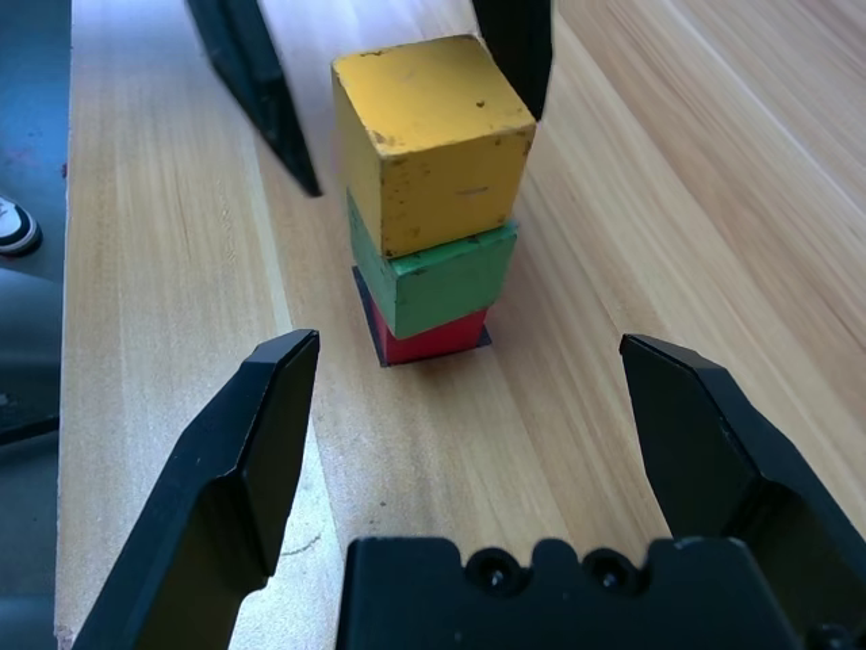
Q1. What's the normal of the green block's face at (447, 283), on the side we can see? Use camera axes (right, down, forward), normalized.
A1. (0.41, 0.80, -0.44)

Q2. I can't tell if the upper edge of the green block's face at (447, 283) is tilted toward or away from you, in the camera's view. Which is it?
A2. Toward

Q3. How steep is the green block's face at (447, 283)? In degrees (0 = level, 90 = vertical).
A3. 90°

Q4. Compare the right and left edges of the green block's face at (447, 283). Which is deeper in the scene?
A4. Right

